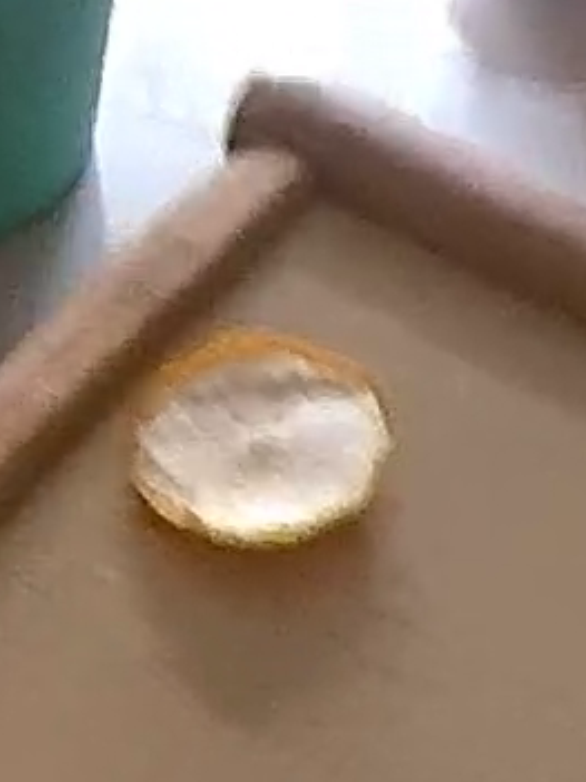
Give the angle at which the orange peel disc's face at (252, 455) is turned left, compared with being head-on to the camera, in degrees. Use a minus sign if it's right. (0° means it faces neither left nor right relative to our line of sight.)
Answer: -5
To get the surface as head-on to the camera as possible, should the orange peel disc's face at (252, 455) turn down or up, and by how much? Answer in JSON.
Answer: {"turn": "down", "degrees": 45}
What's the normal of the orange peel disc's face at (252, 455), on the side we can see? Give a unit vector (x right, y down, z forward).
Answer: x=0.08, y=-0.73, z=-0.68
